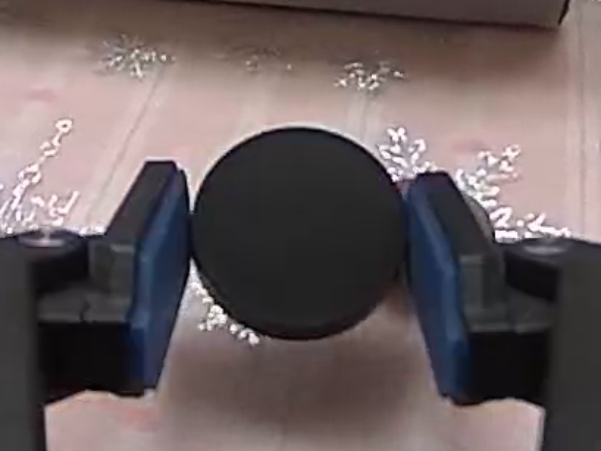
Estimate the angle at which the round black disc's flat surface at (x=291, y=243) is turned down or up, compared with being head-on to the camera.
up by 8 degrees

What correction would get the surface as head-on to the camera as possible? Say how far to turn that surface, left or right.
turn it right by 1 degree

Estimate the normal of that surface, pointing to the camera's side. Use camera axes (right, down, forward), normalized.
(-0.01, -0.15, -0.99)

